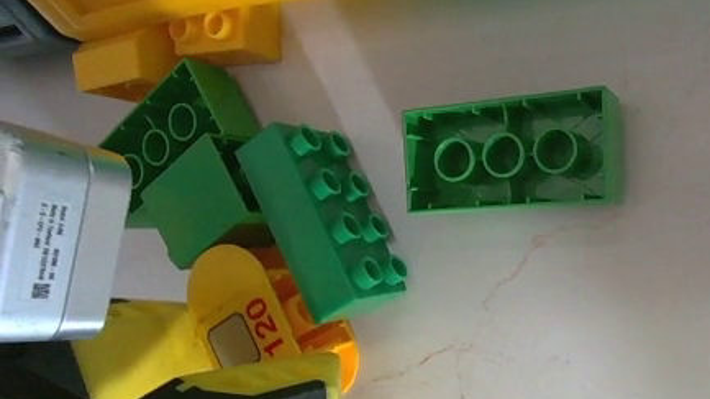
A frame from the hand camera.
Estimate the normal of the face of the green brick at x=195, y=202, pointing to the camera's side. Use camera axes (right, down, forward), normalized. [-0.56, -0.03, -0.83]
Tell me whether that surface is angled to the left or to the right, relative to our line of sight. To the left
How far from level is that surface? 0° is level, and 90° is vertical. 0°
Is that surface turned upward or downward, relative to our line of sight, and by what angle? 0°
